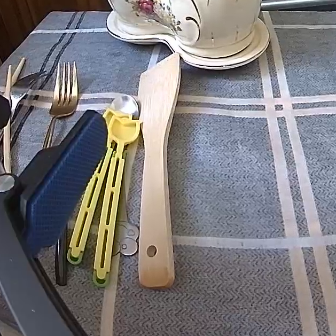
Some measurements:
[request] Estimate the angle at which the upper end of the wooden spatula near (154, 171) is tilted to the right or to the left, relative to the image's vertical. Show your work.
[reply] Ends: upper (159, 52); lower (157, 288)
Result: 0 degrees
